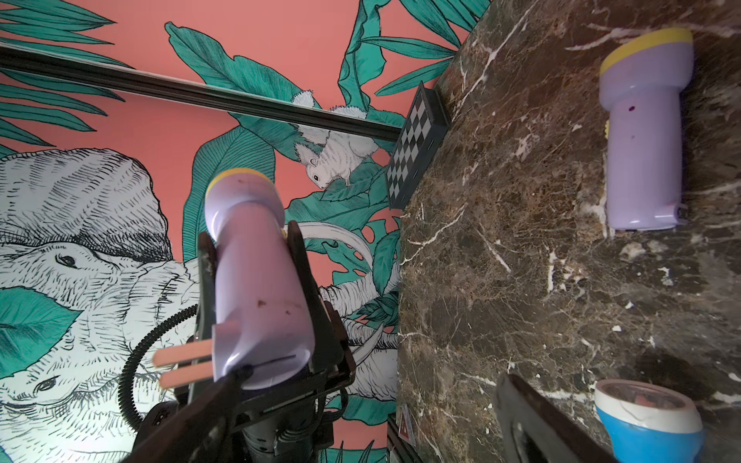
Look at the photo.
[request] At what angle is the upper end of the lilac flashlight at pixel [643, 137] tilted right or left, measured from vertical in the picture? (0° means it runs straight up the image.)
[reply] Right by 1°
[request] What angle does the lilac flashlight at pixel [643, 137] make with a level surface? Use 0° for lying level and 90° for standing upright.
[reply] 5°
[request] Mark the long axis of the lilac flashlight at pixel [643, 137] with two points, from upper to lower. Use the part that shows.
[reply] [645, 34] and [642, 229]
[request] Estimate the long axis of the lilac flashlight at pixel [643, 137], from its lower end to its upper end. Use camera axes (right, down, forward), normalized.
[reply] [0.01, -1.00, 0.01]
